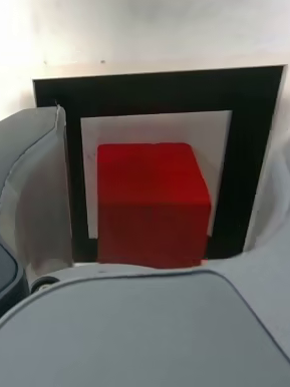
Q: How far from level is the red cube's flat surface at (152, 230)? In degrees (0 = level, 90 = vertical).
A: 5°
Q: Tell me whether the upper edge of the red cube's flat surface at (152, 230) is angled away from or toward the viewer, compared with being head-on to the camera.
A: toward
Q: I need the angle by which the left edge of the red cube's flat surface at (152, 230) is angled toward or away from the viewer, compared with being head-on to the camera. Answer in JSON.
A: {"direction": "toward", "degrees": 7}
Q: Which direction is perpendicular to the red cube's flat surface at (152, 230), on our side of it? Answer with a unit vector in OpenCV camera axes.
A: x=0.09, y=0.56, z=-0.82
